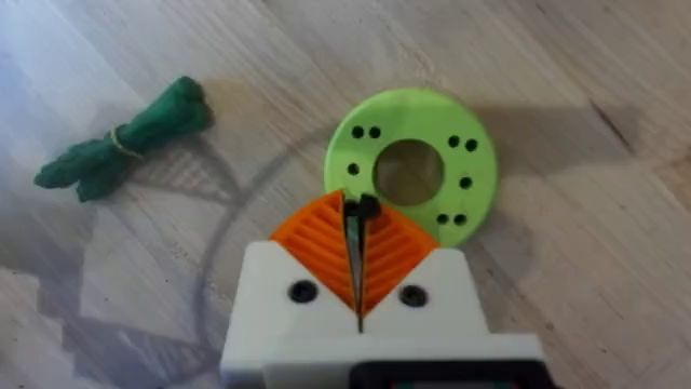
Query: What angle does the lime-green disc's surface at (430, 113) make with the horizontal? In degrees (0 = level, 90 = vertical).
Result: 5 degrees
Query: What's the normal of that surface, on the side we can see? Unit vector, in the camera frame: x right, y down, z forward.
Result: [-0.12, 0.24, -0.96]
